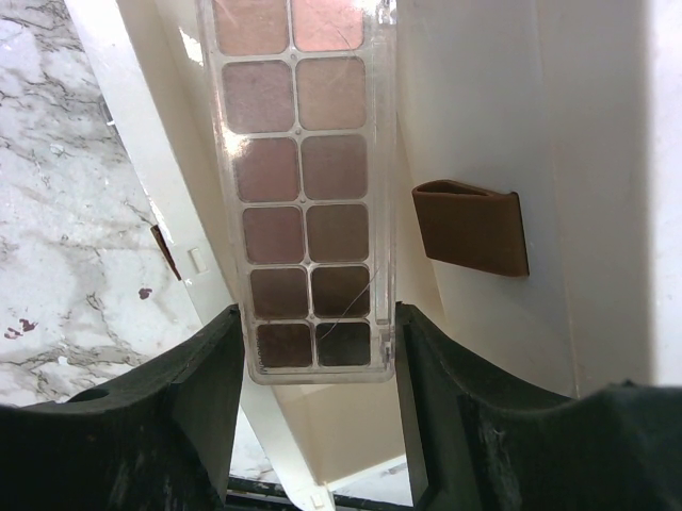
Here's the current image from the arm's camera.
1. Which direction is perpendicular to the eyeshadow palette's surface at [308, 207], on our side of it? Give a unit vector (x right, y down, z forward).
x=-0.01, y=0.31, z=-0.95
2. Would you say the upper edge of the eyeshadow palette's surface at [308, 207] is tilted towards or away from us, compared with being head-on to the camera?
Towards
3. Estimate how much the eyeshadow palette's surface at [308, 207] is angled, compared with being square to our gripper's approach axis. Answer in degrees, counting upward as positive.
31
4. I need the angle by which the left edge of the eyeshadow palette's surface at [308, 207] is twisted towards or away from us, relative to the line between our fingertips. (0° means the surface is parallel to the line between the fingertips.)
0°
